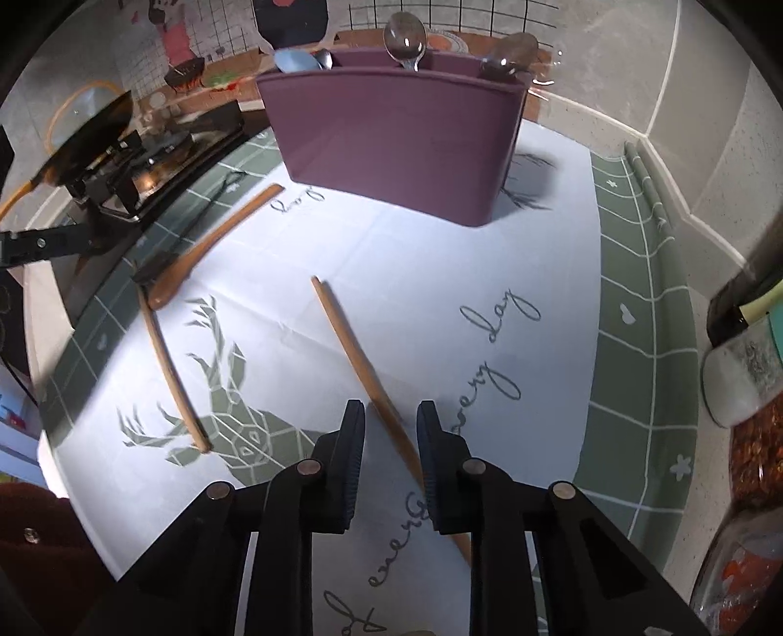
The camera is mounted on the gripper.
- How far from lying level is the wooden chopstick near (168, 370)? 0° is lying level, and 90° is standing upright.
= 0 degrees
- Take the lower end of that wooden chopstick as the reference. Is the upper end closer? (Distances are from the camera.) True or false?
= False
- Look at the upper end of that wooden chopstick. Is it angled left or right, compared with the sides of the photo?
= Left
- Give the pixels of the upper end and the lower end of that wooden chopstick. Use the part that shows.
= (140, 283) and (208, 452)
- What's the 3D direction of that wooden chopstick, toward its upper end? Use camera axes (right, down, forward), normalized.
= [-0.70, -0.60, 0.39]
